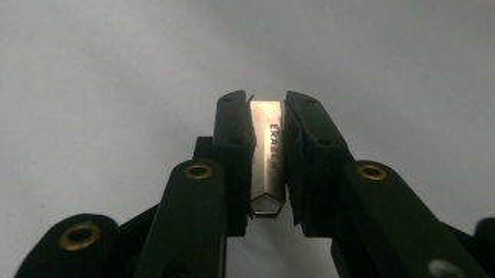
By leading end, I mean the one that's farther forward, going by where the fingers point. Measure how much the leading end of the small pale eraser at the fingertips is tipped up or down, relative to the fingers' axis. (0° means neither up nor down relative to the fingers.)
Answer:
50 degrees up
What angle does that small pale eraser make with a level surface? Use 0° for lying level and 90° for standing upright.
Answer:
7 degrees
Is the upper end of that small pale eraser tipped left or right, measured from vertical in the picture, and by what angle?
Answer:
1 degree left
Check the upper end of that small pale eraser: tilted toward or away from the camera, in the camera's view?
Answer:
away from the camera
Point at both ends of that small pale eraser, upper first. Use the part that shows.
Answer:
(266,100) and (269,217)
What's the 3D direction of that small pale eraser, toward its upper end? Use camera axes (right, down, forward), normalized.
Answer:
[0.00, -0.95, 0.31]
